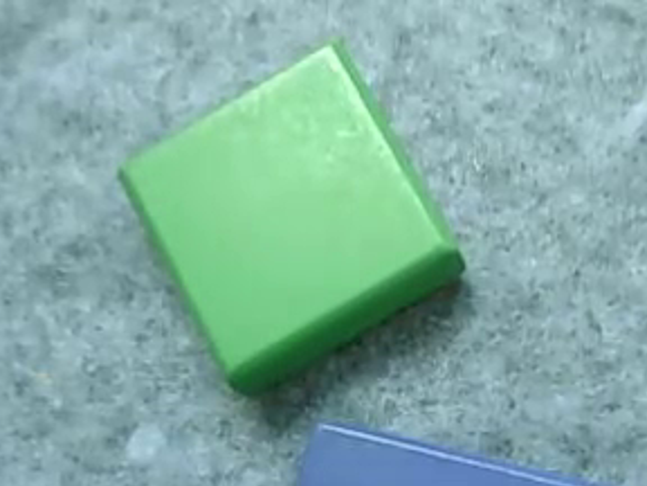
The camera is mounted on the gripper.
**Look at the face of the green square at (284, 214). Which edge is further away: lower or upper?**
The upper edge.

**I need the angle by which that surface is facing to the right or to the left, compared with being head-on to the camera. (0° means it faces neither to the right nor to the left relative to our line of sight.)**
20 degrees to the left.

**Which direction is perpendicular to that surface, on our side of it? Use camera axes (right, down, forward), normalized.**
(-0.28, -0.38, -0.88)

